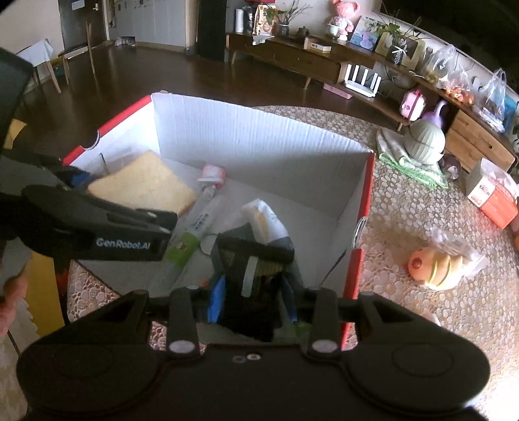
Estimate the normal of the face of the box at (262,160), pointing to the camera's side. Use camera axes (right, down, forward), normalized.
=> [-0.38, 0.66, -0.65]
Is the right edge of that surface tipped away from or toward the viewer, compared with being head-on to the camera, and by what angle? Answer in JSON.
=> {"direction": "toward", "degrees": 26}
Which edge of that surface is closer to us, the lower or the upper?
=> Upper.
